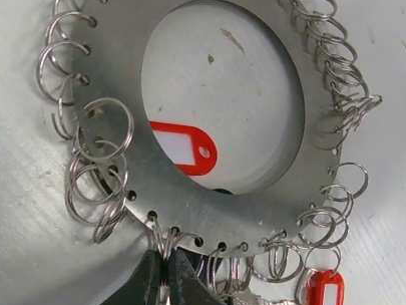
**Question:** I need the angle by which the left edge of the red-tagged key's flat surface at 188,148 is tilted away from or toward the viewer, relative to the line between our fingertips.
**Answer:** 29 deg toward the viewer

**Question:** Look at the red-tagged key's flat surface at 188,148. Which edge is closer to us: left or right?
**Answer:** the left edge

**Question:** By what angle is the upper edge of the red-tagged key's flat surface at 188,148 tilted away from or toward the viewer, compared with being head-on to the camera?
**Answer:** 16 deg away from the viewer

